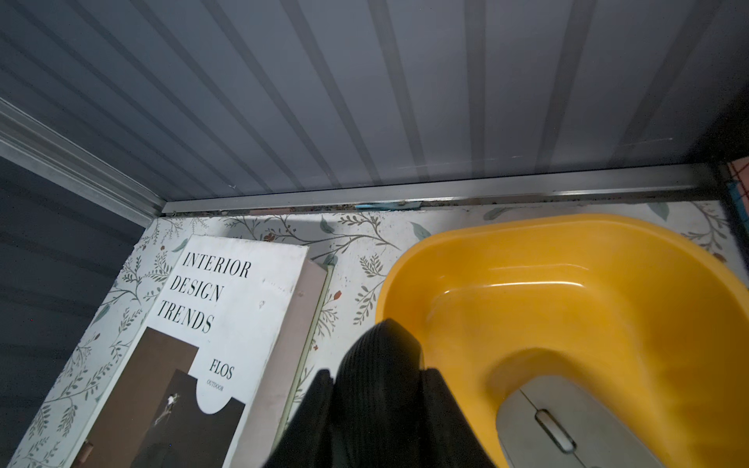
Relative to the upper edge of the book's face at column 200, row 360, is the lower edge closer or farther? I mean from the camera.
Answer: closer
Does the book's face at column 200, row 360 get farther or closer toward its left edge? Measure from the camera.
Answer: farther
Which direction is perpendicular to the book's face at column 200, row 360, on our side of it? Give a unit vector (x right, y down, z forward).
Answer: x=-0.35, y=-0.46, z=-0.82
